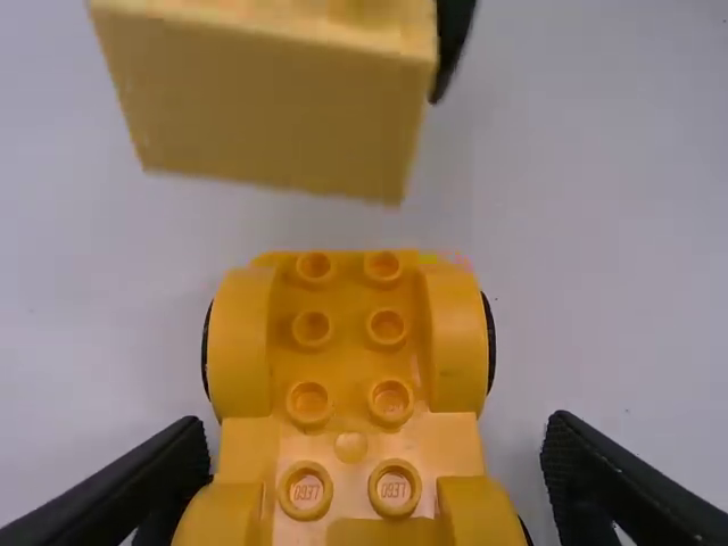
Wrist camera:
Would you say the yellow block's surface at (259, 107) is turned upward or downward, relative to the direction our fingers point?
Down.
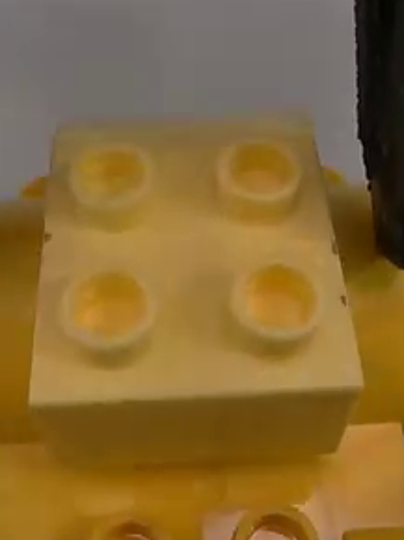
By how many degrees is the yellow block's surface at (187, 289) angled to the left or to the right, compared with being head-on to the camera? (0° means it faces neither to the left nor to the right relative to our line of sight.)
Left by 1°.
